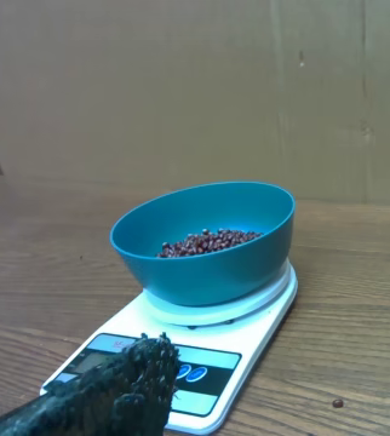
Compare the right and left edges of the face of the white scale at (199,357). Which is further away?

left

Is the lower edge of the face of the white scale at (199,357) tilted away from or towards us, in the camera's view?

towards

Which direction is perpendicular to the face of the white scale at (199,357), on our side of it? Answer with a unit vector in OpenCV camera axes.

[-0.25, -0.86, -0.45]

